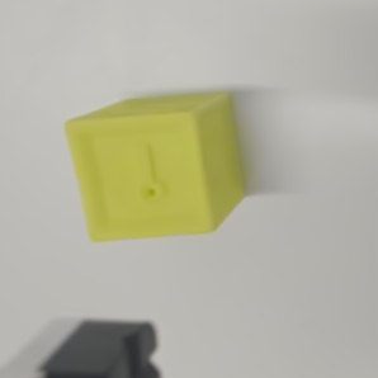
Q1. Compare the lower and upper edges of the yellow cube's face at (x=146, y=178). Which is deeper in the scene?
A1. The lower edge.

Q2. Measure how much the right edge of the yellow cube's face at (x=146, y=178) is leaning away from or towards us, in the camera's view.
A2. Towards us by 23 deg.

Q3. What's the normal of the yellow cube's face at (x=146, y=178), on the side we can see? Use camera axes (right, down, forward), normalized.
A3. [-0.33, 0.25, -0.91]

